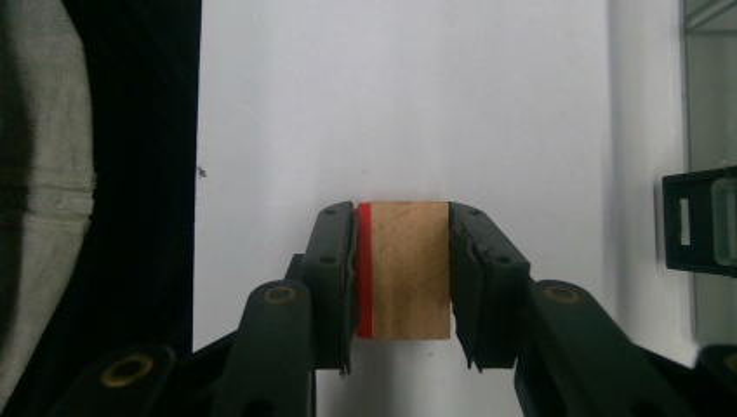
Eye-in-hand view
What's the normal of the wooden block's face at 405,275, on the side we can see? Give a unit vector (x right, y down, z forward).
x=-0.01, y=0.05, z=-1.00
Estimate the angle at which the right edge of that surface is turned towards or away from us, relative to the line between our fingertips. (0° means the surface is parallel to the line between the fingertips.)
towards us by 1 deg
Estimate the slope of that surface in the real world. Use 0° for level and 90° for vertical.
5 deg
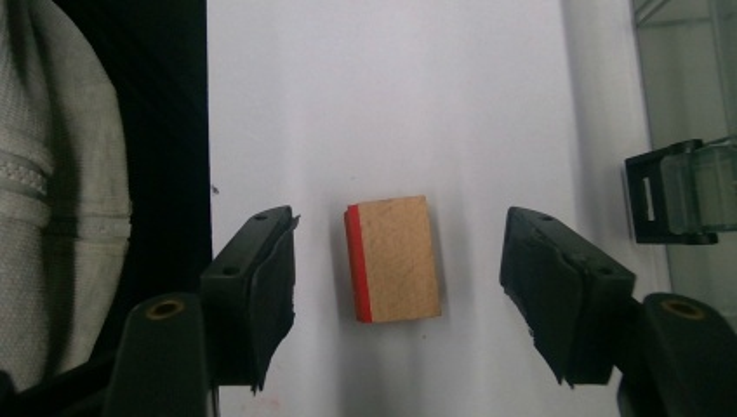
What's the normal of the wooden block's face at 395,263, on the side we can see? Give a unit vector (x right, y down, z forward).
x=-0.06, y=-0.04, z=-1.00
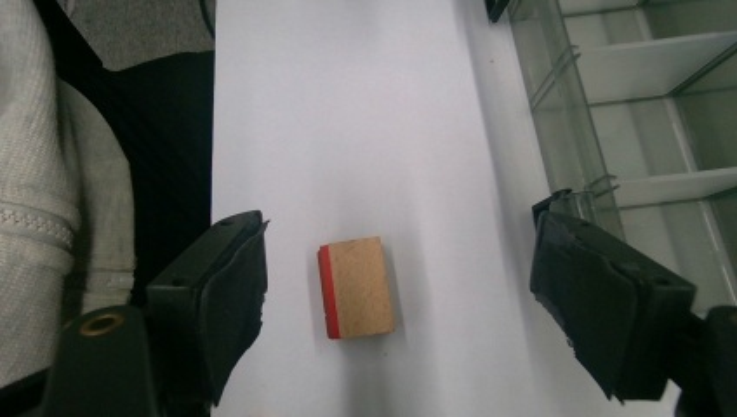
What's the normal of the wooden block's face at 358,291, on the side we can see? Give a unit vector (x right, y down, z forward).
x=-0.03, y=-0.22, z=-0.98
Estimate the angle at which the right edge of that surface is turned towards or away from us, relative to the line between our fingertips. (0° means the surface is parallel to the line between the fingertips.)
towards us by 2 deg
